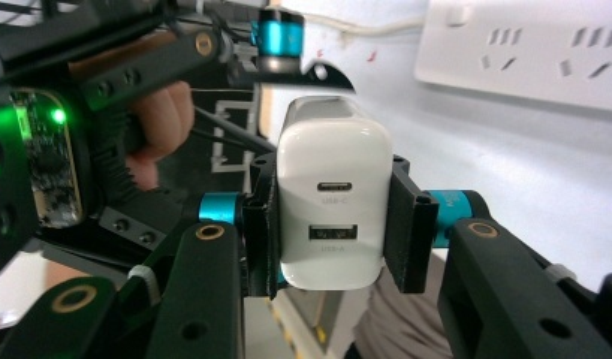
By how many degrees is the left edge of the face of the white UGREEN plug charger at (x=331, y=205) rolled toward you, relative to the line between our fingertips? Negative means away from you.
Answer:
-2
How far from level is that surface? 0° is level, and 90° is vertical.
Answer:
60°
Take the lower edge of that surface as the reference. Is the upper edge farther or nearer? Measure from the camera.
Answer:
Nearer
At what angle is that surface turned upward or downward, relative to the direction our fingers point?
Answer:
1° downward
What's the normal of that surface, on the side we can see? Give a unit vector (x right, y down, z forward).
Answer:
[0.01, 0.33, -0.95]
